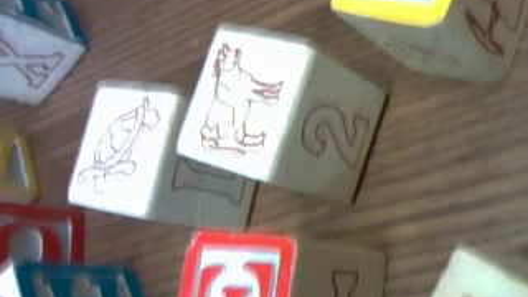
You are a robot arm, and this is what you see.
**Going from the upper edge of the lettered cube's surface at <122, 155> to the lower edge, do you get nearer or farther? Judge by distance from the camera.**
Nearer

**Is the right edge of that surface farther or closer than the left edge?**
Closer

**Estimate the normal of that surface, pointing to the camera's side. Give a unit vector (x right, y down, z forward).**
(-0.70, -0.25, -0.66)

